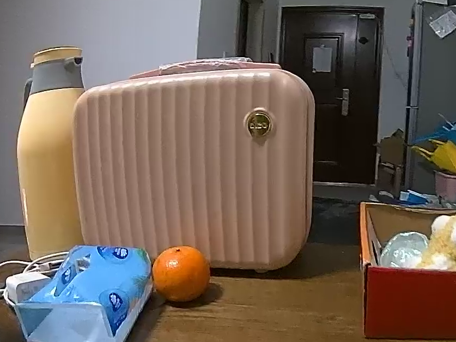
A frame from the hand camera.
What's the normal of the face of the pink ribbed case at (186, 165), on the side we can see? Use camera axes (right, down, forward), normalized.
(-0.29, 0.16, -0.94)
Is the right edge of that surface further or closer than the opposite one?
Closer.
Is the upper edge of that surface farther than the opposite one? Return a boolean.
False
